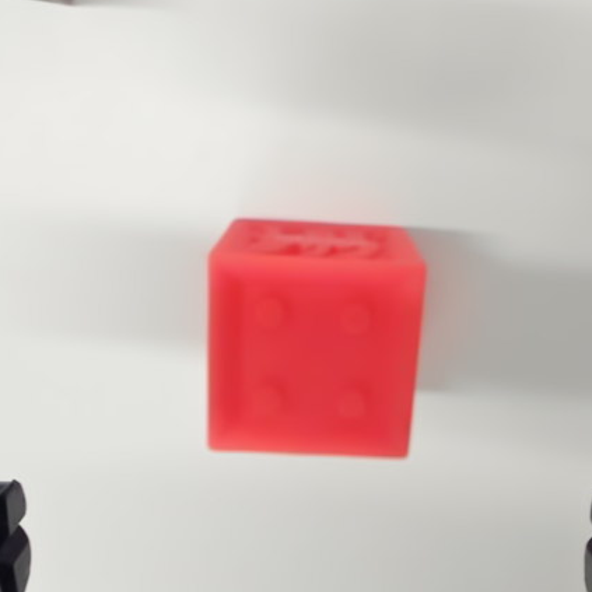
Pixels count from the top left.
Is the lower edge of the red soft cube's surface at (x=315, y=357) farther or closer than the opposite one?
farther
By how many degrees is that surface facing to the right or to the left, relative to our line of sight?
1° right
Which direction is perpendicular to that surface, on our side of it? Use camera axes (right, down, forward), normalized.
x=-0.01, y=0.25, z=-0.97
